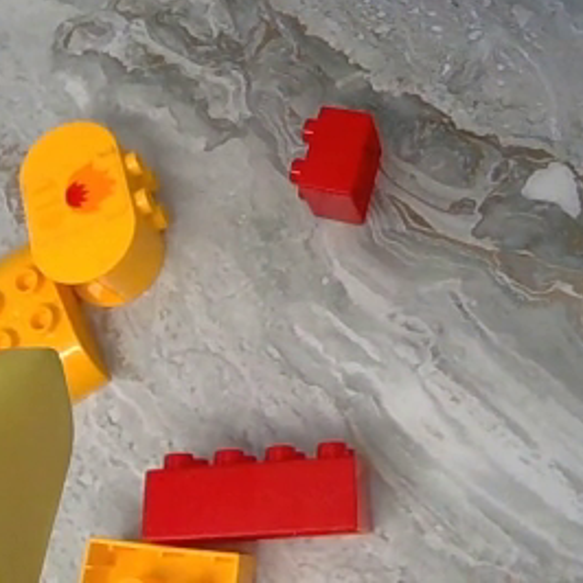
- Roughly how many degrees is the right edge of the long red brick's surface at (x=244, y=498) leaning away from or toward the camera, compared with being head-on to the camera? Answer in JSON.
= {"direction": "toward", "degrees": 16}
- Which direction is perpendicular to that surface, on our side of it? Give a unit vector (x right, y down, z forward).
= x=-0.22, y=-0.27, z=-0.94
